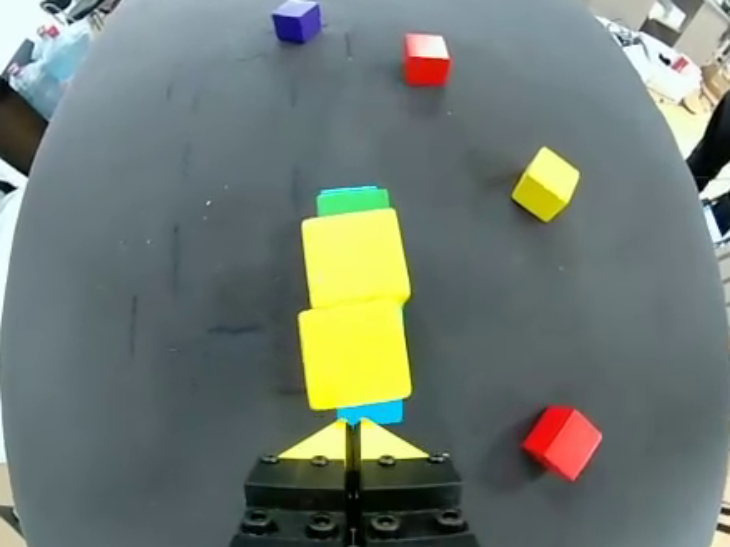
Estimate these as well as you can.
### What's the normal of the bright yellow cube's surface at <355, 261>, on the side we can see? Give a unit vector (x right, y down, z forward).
[-0.01, -0.24, -0.97]

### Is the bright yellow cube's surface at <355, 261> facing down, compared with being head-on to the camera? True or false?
false

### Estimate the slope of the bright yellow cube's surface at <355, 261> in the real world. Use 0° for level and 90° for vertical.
2 degrees

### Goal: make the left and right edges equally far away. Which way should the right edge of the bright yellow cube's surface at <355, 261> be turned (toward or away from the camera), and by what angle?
turn it away from the camera by 2 degrees

